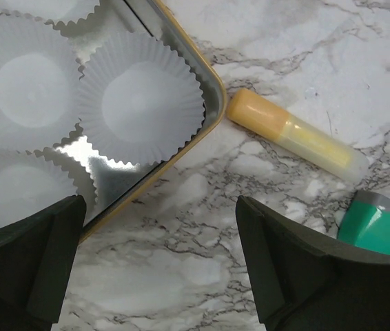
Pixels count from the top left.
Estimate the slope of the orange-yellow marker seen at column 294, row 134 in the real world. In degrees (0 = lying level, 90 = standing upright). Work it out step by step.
Ends: right column 365, row 173; left column 232, row 99
Axis, left to right (right, down, forward): x=0.87, y=0.43, z=0.24
Up: x=0.19, y=0.07, z=-0.98
Result: 2 degrees
